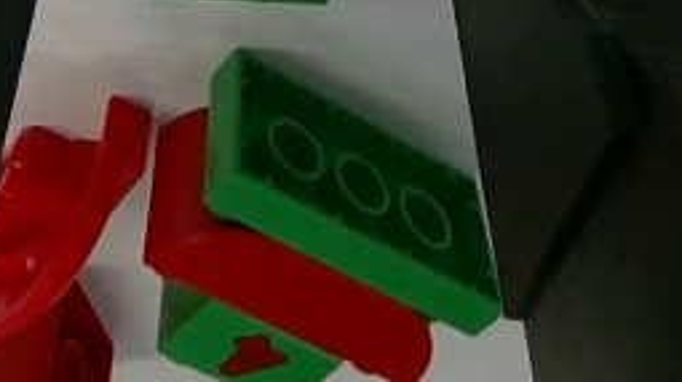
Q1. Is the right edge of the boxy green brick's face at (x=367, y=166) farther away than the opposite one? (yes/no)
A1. yes

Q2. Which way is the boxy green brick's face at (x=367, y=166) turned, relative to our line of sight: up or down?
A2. up

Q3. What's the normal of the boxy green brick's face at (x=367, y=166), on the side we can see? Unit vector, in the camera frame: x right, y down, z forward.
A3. [0.62, -0.52, -0.59]

